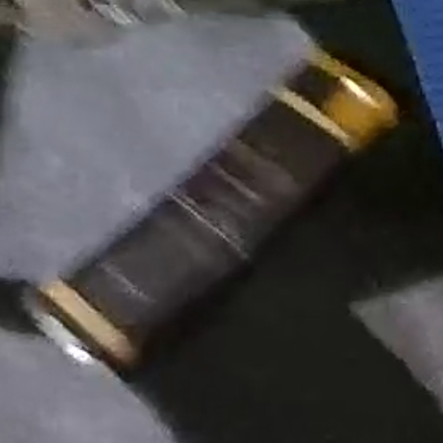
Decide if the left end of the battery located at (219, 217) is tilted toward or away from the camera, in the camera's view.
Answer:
Toward the camera.
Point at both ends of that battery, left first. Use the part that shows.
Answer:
(67, 353) and (361, 69)
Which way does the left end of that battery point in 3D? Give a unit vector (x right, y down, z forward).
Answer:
(-0.66, 0.70, -0.28)
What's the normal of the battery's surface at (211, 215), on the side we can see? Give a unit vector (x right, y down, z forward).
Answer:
(0.04, -0.34, -0.94)
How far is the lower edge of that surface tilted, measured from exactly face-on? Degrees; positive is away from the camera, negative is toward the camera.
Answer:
-20
